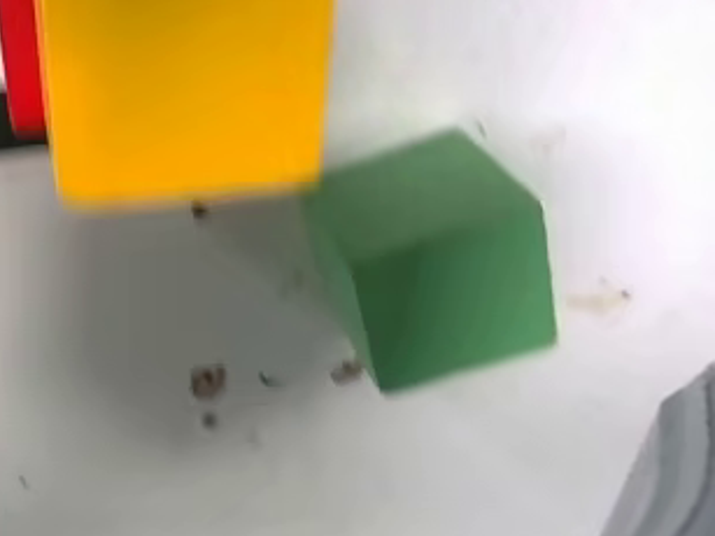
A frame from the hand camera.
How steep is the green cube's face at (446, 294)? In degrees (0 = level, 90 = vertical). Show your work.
Normal (right, down, forward): [0.30, 0.43, -0.85]
Up: [0.32, 0.51, -0.80]
Result: 6°
